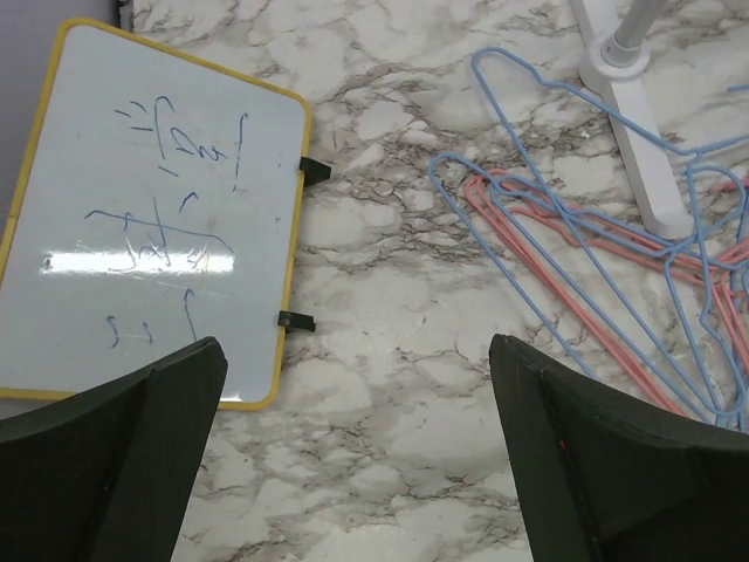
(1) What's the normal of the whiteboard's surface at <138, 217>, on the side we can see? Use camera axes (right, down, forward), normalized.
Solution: (0.46, -0.16, -0.87)
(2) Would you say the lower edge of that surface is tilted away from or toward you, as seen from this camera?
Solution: toward
